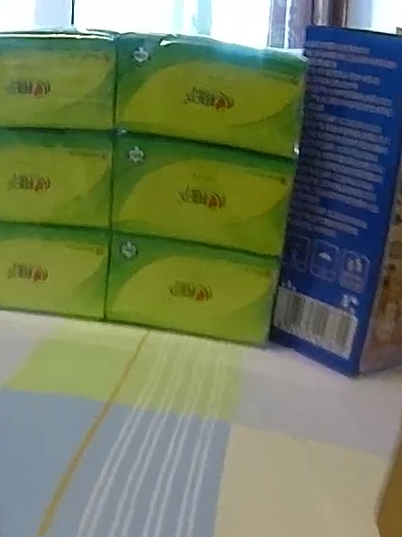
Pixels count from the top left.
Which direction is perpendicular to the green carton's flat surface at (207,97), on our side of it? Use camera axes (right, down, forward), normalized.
[-0.06, 0.25, -0.97]
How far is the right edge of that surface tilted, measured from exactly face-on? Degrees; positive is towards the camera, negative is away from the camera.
2
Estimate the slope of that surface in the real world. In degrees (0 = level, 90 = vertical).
89°
